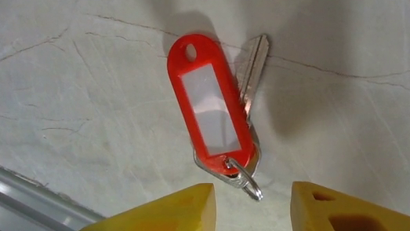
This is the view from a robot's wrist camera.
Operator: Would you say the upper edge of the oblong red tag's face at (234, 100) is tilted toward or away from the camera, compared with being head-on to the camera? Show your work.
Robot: Normal (right, down, forward): x=-0.47, y=0.29, z=-0.84
Result: Toward the camera.
